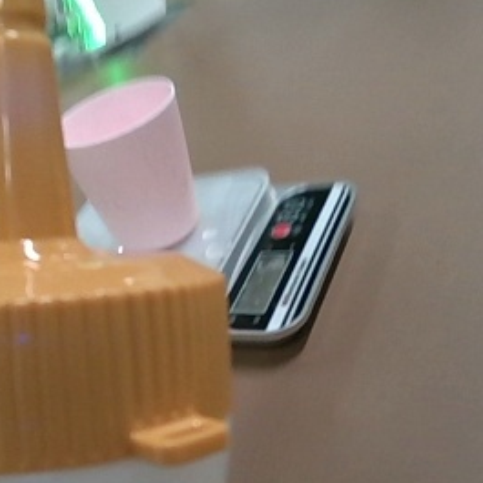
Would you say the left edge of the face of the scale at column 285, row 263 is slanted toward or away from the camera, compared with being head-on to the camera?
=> away
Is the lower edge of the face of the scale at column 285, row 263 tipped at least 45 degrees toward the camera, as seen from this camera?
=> yep
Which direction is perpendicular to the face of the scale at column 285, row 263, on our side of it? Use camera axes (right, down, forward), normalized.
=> [-0.25, -0.81, -0.53]
